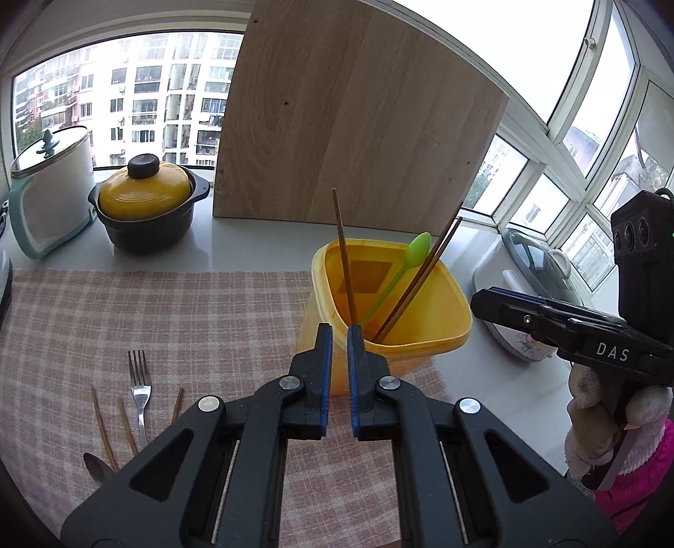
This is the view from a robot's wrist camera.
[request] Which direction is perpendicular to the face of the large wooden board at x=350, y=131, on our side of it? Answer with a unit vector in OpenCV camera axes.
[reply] (0.32, 0.66, -0.68)
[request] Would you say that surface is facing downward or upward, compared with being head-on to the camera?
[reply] Downward.
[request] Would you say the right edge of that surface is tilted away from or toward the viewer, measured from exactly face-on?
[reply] Away from the viewer.
